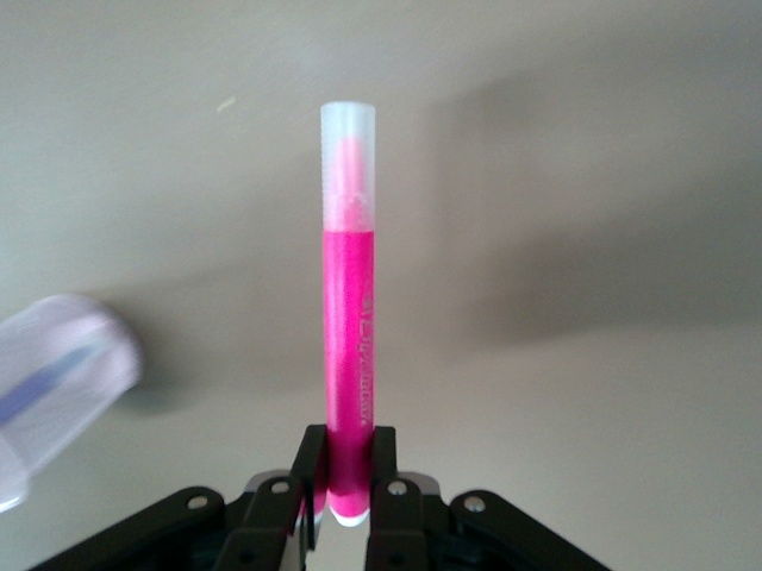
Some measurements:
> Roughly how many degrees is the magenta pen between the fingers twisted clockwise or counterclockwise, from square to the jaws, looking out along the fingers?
0 deg
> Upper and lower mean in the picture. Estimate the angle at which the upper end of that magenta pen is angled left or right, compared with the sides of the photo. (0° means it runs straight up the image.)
1 deg left
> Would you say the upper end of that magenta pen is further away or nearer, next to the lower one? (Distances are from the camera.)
nearer
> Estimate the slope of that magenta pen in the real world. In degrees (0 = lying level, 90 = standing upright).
19 deg
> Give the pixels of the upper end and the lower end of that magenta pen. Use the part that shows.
<345, 102> and <353, 526>
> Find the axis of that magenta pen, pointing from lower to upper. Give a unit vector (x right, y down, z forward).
x=-0.01, y=-0.99, z=-0.14
